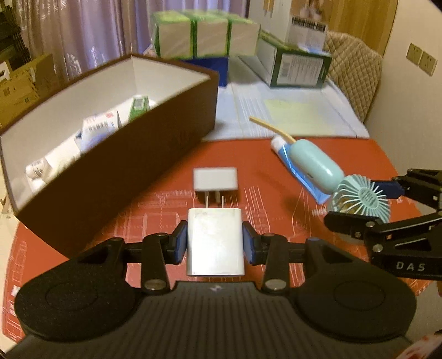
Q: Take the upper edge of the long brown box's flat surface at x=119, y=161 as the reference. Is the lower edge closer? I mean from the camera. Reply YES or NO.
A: NO
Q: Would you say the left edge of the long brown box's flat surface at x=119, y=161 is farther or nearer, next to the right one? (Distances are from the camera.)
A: Nearer
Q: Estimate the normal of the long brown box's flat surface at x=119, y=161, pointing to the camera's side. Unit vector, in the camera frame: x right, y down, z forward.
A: (0.83, 0.48, -0.30)
